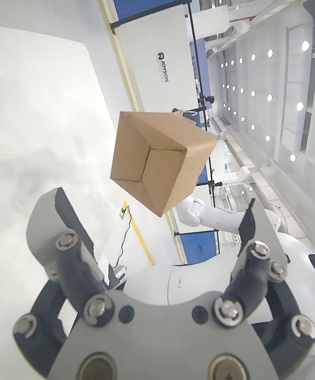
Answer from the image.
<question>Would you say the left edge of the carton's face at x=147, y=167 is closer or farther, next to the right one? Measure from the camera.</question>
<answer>farther</answer>
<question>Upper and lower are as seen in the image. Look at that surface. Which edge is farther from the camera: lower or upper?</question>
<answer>the lower edge</answer>
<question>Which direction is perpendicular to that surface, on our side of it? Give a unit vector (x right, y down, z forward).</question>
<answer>(-0.62, 0.30, -0.72)</answer>
